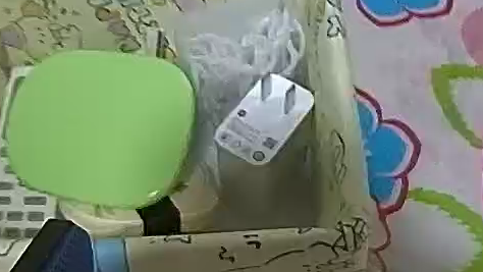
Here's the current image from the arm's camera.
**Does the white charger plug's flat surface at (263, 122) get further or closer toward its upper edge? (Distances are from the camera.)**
Further.

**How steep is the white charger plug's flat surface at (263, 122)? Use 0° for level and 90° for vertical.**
2°.

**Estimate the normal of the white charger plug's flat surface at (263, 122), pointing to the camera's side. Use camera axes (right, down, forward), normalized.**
x=-0.05, y=-0.53, z=-0.85

